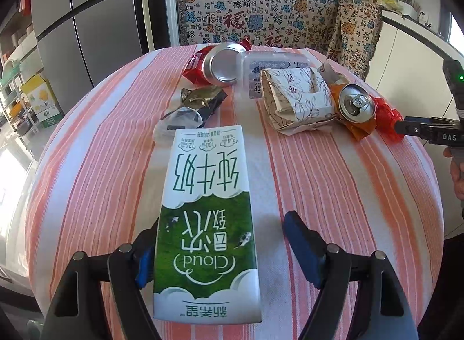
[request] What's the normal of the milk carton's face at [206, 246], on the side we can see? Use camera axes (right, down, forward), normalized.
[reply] x=-0.04, y=-0.62, z=-0.79
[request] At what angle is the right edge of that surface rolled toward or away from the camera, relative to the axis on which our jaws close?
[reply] 4 degrees toward
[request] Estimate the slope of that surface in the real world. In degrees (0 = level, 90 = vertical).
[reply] 5 degrees
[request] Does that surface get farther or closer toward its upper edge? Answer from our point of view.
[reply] farther
